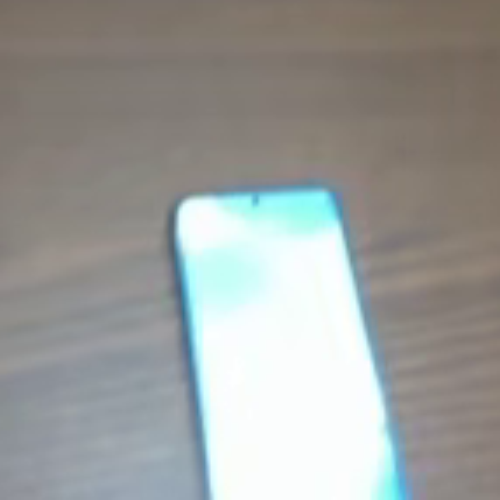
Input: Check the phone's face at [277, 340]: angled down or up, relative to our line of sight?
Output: up
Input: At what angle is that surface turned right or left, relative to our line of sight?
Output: 13 deg right
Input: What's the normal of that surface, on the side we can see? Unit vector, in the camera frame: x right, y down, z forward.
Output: (0.20, -0.34, -0.92)
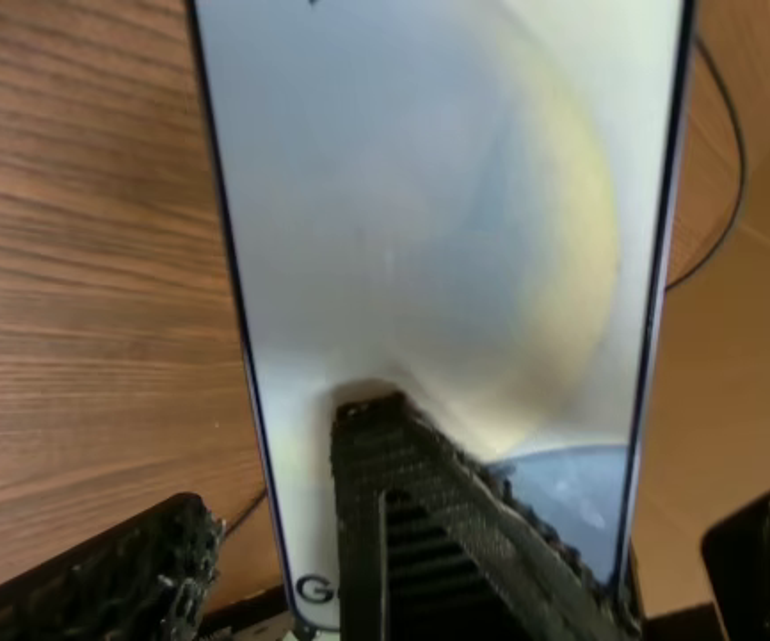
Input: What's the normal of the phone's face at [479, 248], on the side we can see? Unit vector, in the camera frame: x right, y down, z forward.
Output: (-0.17, 0.44, -0.88)
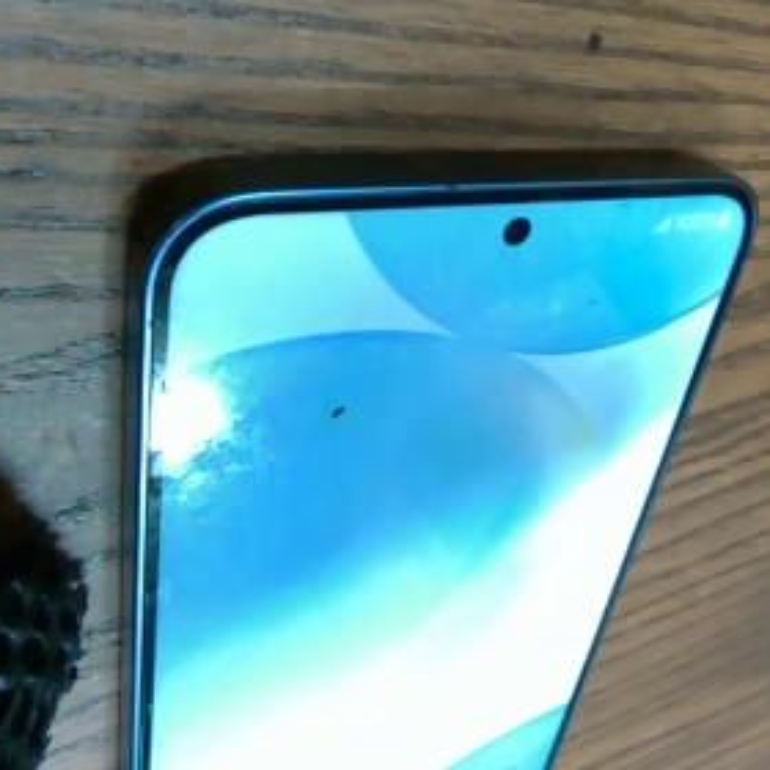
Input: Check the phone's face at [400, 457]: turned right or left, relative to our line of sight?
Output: right
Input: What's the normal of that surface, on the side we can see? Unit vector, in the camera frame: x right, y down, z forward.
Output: (0.40, 0.60, -0.70)
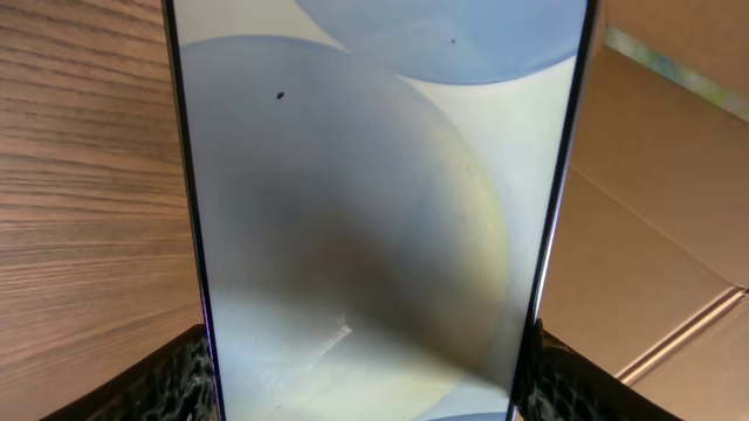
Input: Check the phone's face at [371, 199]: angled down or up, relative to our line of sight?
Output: down
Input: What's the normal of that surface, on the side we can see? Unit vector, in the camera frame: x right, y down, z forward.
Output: (-0.01, 0.32, -0.95)
